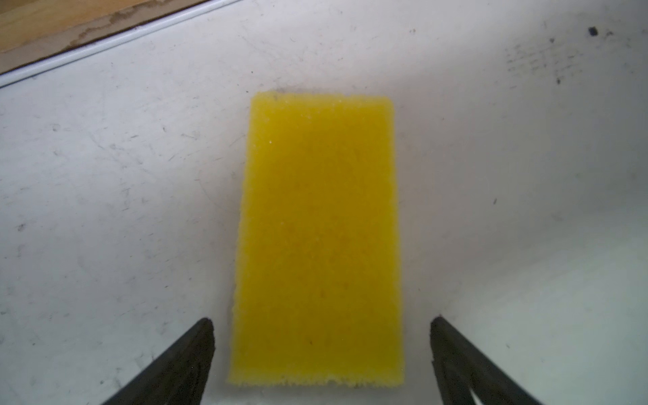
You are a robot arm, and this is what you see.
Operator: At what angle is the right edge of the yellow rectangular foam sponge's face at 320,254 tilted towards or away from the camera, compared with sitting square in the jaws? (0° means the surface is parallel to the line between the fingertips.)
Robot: Away from the camera by 1°.
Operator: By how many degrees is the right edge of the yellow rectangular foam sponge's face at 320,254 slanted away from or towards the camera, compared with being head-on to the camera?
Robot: Away from the camera by 1°.
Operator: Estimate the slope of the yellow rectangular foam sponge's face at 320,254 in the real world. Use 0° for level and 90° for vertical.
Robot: 0°.
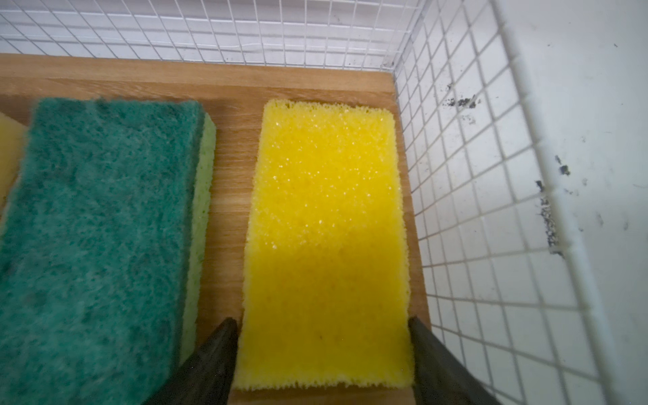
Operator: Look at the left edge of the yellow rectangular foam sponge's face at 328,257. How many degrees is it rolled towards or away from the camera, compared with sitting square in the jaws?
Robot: Towards the camera by 6°.
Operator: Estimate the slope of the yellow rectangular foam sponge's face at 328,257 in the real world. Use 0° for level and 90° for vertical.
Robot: 1°.
